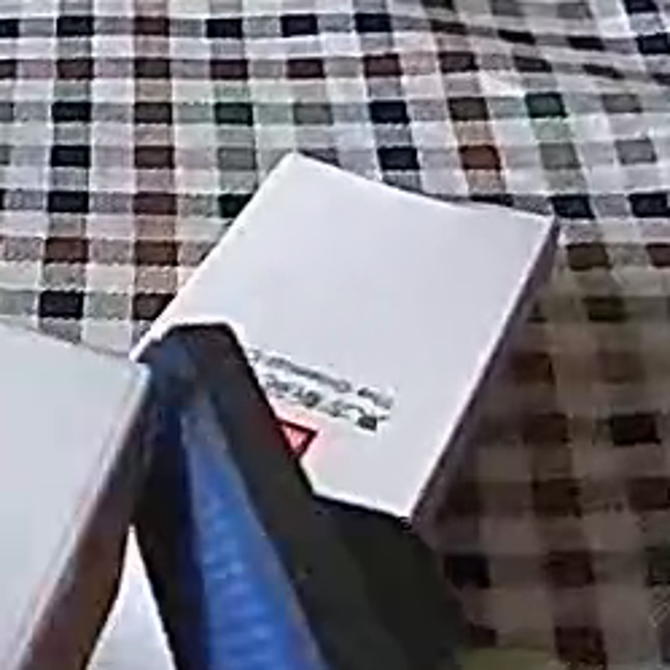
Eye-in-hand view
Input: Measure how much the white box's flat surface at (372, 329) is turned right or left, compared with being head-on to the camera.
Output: right by 7 deg
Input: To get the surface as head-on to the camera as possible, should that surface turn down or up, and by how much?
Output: turn it down by 48 deg
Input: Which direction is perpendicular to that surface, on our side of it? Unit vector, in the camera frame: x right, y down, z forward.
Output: (0.07, -0.74, -0.67)
